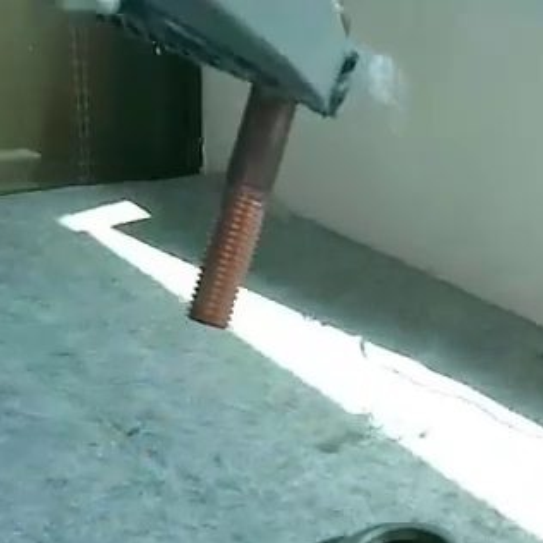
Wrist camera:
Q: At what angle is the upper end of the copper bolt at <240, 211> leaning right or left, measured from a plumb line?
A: right by 17 degrees
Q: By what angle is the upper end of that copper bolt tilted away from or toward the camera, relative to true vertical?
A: away from the camera by 28 degrees
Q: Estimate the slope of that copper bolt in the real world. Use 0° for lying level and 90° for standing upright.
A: 59 degrees
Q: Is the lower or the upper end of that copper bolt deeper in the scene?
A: the upper end
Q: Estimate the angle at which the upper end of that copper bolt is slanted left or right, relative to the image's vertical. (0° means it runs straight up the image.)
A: right by 16 degrees
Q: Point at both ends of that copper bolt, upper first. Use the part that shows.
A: <273, 91> and <208, 324>
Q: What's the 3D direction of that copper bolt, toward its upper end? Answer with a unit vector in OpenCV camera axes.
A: (0.29, -0.95, 0.11)
